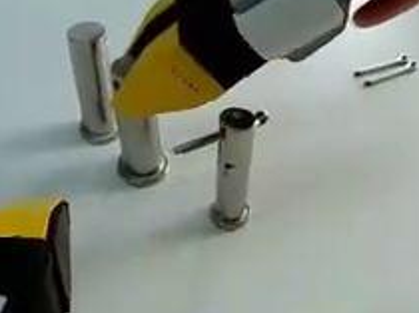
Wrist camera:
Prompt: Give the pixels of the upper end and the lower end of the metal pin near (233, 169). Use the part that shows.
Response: (239, 108) and (228, 230)

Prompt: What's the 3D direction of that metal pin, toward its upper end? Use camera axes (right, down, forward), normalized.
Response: [0.02, -0.68, -0.73]

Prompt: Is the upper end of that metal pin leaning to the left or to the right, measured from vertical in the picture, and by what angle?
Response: to the right by 5 deg

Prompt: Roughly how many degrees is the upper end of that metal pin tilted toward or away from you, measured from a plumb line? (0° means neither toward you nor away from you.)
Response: 0 deg

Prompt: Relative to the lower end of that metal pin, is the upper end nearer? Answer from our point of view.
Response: yes

